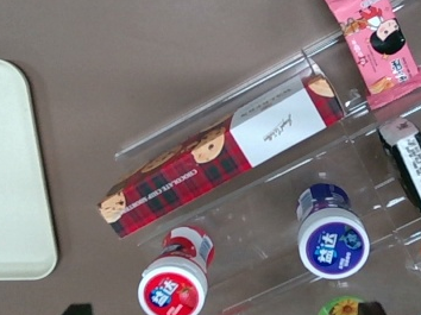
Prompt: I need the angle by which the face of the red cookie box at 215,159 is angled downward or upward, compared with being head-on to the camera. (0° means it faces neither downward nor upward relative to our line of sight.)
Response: Down by 17 degrees

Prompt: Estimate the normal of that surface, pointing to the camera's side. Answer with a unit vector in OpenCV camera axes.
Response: (-0.13, 0.29, -0.95)

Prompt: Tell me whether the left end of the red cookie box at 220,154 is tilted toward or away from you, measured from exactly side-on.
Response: Away

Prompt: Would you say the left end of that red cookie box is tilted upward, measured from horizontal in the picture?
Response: No

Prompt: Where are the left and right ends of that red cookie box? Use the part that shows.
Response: 105,221 and 332,89

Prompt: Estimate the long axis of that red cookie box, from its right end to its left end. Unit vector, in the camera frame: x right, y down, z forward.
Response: (-0.83, 0.49, 0.26)

